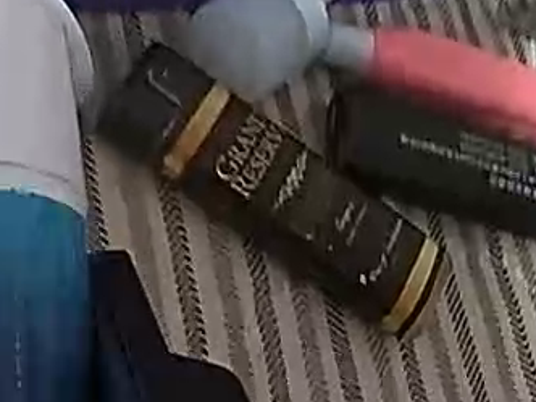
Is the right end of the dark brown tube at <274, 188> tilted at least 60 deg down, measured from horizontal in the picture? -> No
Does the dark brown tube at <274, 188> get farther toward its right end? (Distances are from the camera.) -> Yes
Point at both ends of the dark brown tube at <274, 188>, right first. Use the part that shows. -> <428, 300> and <117, 77>
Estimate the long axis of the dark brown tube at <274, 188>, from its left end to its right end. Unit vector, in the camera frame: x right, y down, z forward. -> [0.80, 0.57, 0.18]
